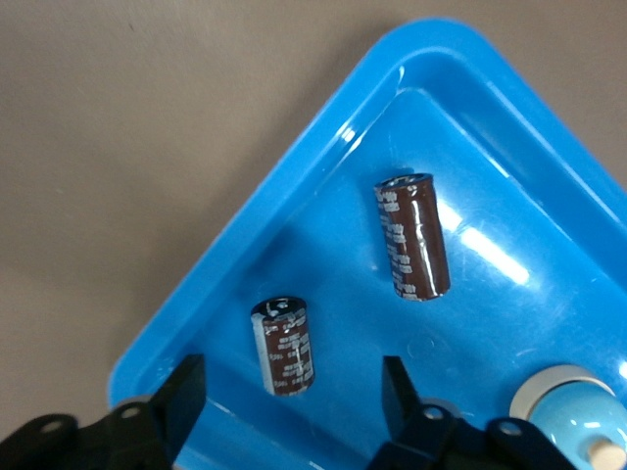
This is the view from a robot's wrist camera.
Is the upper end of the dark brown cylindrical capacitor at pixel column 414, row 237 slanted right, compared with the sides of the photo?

No.

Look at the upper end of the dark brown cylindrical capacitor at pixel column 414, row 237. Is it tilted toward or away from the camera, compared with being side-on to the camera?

Toward the camera.

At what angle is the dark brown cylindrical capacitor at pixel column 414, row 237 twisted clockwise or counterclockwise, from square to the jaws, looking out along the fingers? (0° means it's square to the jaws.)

15 degrees counterclockwise.

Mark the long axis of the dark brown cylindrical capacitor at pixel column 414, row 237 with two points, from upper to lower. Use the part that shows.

column 401, row 176 and column 427, row 299

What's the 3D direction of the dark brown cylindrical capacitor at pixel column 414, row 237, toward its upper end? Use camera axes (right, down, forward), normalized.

(-0.27, -0.92, -0.29)

